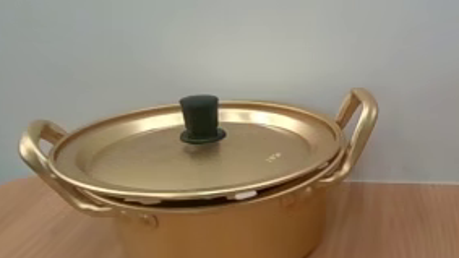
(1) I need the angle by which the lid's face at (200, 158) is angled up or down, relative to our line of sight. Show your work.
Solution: Normal (right, down, forward): [-0.11, -0.94, -0.31]
Result: Up by 69 degrees
